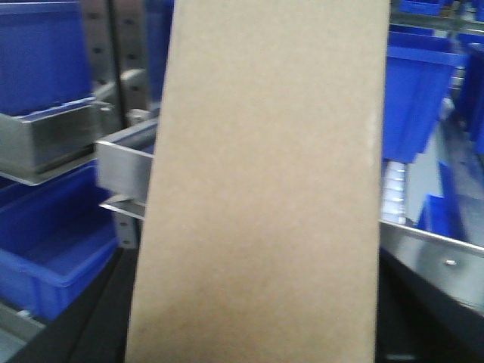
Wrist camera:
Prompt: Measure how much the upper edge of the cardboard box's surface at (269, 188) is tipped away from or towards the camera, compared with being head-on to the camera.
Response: 4 deg away from the camera

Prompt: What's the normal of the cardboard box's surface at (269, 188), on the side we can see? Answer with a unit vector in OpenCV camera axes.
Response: (-0.05, -0.10, -0.99)

